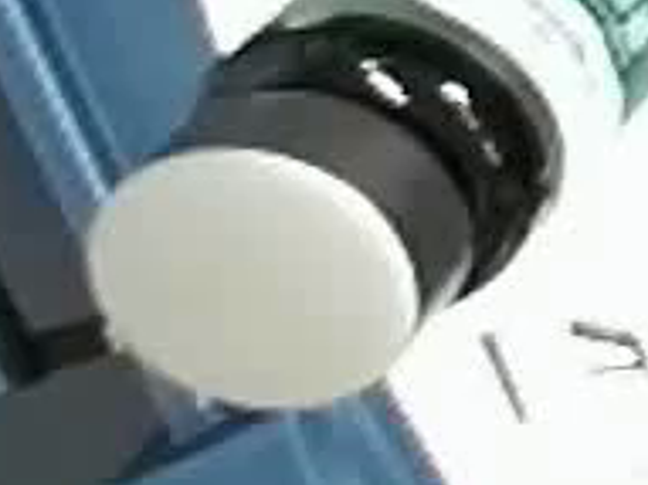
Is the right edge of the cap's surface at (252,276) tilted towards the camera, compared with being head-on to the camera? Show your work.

Normal (right, down, forward): (-0.46, 0.56, -0.69)
Result: Yes.

